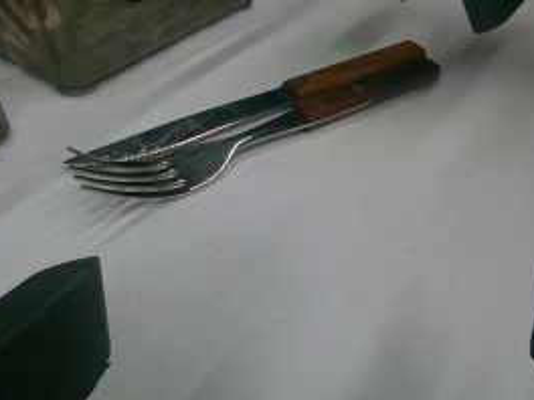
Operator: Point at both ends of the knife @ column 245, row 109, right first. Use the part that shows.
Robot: column 423, row 45 and column 71, row 174
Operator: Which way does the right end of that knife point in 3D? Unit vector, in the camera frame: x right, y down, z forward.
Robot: x=0.84, y=-0.39, z=0.38
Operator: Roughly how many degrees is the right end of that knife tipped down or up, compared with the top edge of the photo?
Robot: 20° up
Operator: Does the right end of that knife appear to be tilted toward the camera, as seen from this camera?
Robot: No
